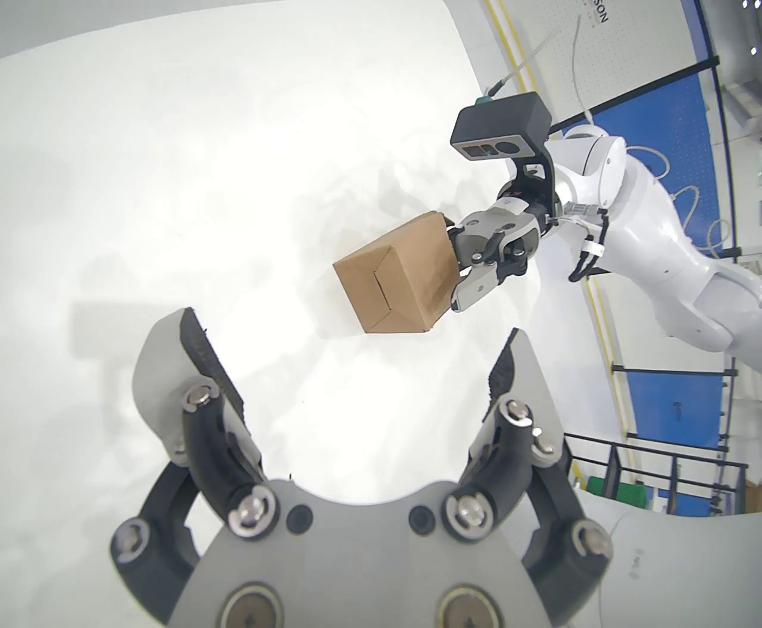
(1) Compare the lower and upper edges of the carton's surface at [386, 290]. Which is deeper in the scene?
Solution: The lower edge
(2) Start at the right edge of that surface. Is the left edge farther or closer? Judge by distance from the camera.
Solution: Farther
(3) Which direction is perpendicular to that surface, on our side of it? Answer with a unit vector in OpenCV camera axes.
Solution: x=-0.56, y=0.49, z=-0.67
